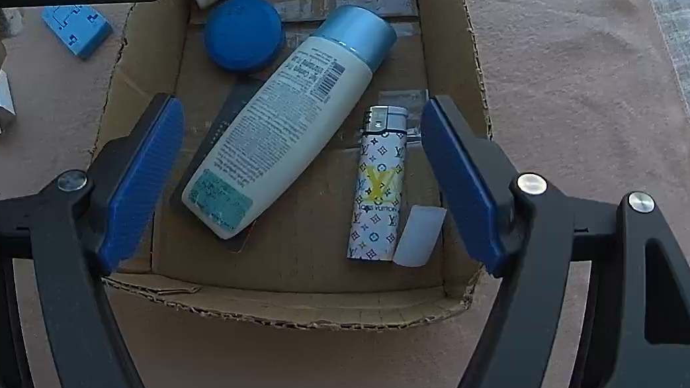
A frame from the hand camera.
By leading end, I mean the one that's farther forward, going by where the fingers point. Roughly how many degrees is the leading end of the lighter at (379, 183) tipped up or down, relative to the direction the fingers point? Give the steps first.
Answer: Ends: upper (386, 106); lower (370, 260)
Axis, lower to upper (right, down, forward): (0.11, -0.99, 0.12)
Fingers: (-0.10, -0.68, 0.72)
Result: 41 deg up
